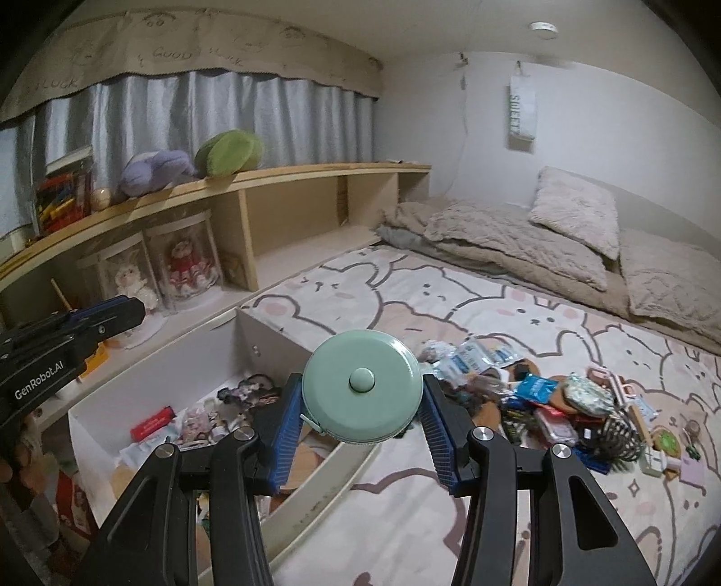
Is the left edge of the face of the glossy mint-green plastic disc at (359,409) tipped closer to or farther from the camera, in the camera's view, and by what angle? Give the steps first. Normal (right, down, forward): x=-0.02, y=-0.62, z=-0.79
Result: 2 degrees farther from the camera
